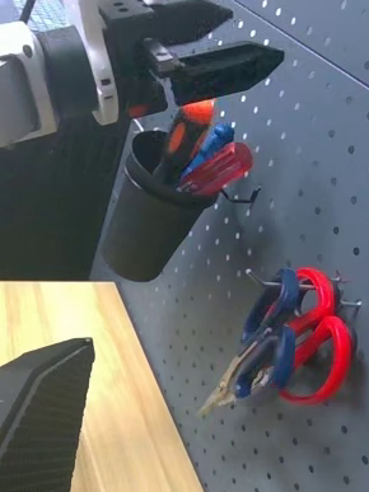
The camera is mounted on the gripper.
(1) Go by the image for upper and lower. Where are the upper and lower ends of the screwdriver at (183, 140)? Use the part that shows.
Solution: (206, 95) and (162, 183)
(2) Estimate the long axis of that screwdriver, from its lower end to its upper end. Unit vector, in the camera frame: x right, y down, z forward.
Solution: [0.37, -0.56, -0.74]
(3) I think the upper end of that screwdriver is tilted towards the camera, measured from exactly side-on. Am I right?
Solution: yes
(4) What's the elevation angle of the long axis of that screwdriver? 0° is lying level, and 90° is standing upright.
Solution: 71 degrees
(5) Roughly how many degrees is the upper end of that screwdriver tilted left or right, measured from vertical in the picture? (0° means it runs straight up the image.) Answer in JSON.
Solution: {"direction": "right", "degrees": 27}
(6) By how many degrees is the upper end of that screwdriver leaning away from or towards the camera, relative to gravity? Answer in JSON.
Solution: {"direction": "towards", "degrees": 17}
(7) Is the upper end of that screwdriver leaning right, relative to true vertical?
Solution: yes
